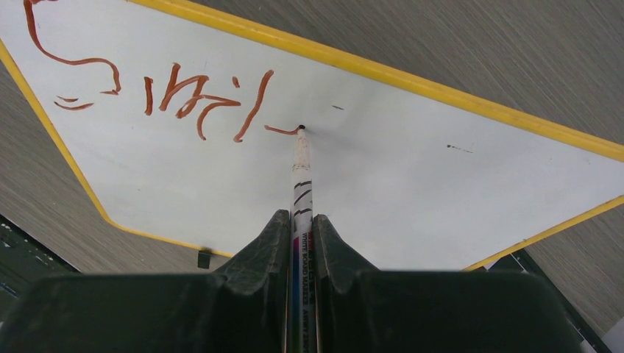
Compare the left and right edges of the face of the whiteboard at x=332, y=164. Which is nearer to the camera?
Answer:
The right edge
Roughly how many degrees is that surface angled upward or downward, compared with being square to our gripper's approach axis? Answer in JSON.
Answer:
{"direction": "down", "degrees": 8}
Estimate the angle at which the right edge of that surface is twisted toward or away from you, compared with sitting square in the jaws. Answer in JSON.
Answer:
{"direction": "toward", "degrees": 11}
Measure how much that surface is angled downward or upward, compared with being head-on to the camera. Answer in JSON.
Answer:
{"direction": "down", "degrees": 54}
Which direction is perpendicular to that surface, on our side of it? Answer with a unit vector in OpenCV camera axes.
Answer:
x=-0.18, y=0.83, z=-0.53
